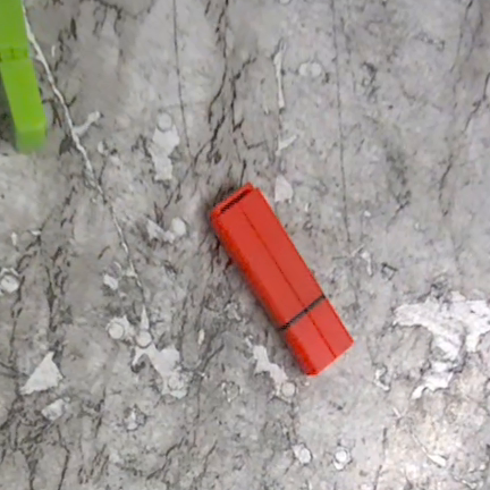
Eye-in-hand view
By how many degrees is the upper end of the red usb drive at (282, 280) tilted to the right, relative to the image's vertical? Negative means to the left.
-31
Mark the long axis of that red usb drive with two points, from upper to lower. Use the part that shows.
(230, 196) and (332, 363)
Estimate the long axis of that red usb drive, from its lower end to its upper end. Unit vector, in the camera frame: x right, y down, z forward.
[-0.56, -0.83, 0.01]
